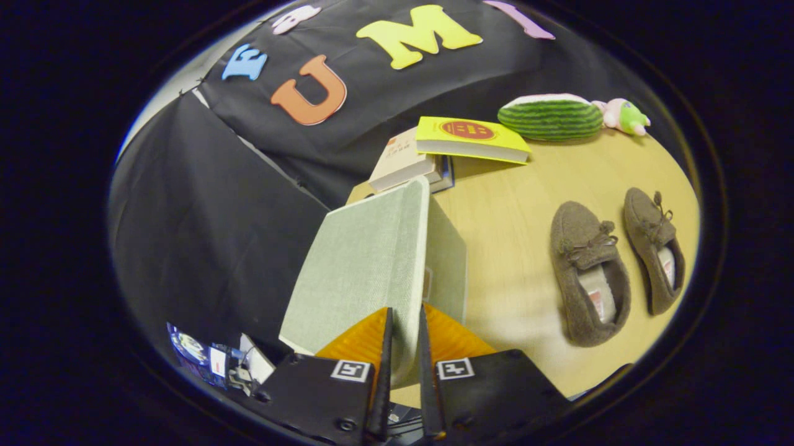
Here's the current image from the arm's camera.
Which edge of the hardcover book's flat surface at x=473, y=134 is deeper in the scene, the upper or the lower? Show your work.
Normal (right, down, forward): (-0.11, -0.58, -0.81)
Result: Upper.
